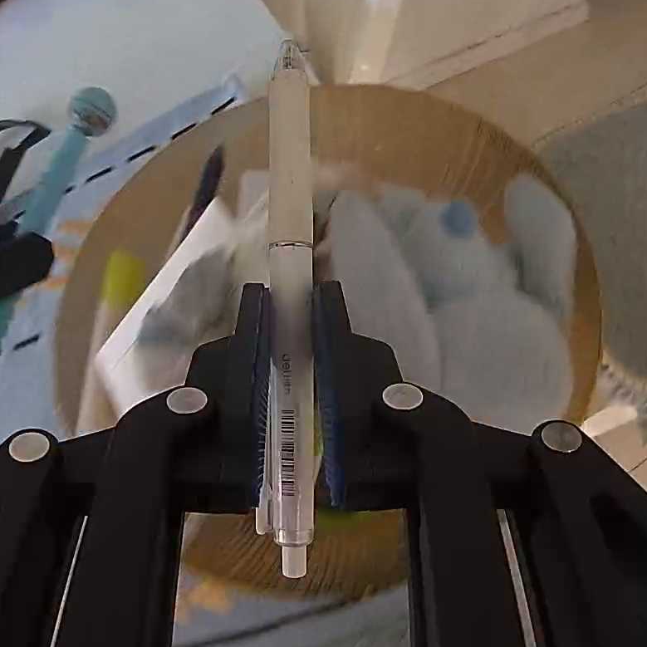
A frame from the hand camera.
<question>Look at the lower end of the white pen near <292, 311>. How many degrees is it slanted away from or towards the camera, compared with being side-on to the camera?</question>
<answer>towards by 4 deg</answer>
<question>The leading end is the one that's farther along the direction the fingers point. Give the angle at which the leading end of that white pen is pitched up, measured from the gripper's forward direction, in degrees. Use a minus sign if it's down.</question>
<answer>56</answer>
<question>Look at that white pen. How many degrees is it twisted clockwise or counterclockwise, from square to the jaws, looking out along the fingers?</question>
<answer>0 deg</answer>
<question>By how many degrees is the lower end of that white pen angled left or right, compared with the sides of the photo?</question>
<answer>0 deg</answer>
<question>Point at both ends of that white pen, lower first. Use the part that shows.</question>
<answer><291, 577> and <291, 41></answer>
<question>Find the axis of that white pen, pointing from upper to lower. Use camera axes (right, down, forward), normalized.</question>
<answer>x=0.01, y=1.00, z=-0.03</answer>
